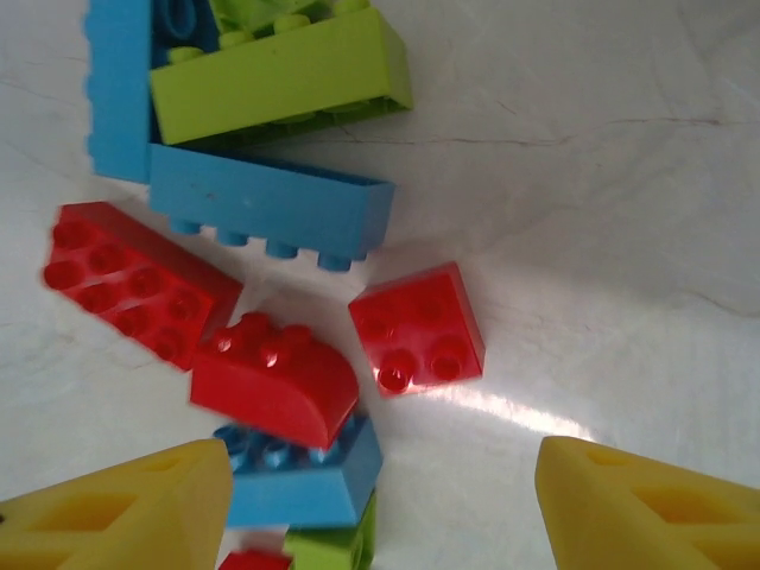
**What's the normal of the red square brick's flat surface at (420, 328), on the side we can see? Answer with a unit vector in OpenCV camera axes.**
[-0.22, 0.23, -0.95]

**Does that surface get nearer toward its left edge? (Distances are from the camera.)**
nope

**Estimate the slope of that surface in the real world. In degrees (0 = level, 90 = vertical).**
1°

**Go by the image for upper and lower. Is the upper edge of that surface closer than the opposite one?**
yep

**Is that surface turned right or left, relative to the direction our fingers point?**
left

